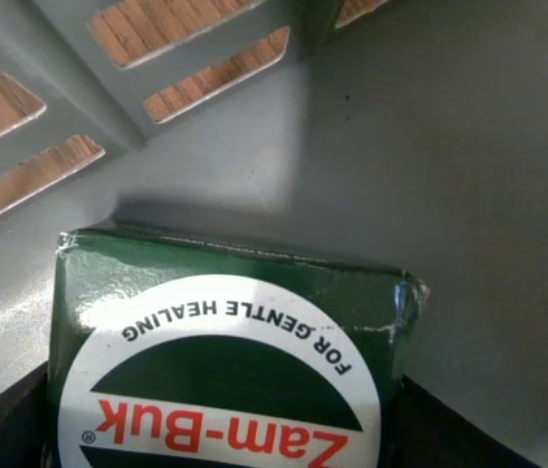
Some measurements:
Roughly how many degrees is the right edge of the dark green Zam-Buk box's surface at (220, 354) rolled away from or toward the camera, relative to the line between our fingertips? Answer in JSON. {"direction": "toward", "degrees": 2}
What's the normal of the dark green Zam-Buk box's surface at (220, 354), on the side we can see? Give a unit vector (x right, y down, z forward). (0.13, 0.01, -0.99)
